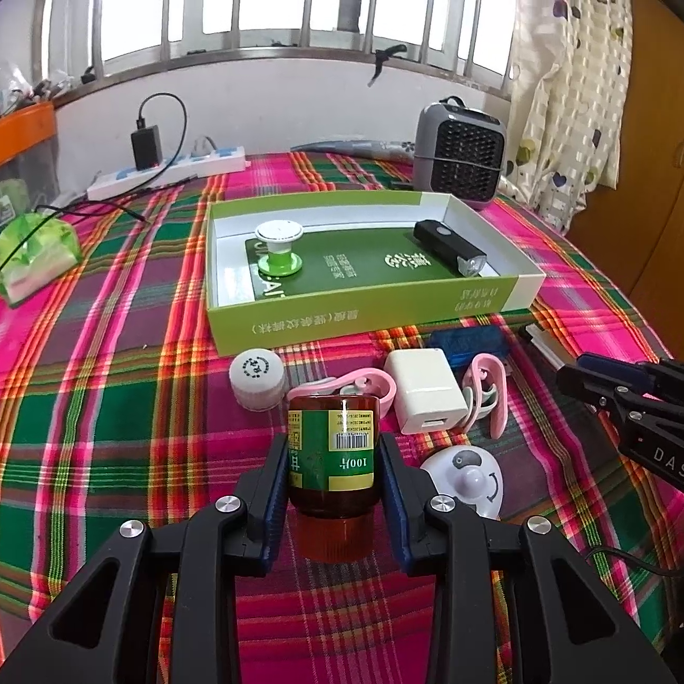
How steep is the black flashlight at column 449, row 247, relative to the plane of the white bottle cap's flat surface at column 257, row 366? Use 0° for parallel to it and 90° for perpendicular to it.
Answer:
1°
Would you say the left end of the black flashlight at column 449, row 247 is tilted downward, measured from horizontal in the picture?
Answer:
no
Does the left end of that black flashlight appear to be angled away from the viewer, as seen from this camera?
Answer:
yes
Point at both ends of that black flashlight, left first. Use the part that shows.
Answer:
column 416, row 222 and column 480, row 272
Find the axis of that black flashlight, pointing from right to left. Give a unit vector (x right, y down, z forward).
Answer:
x=-0.52, y=-0.68, z=0.52
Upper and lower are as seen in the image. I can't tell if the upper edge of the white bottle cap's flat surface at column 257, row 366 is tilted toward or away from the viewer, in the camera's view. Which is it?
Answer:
away
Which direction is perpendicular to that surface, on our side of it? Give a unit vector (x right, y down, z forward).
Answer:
x=0.12, y=-0.64, z=-0.76
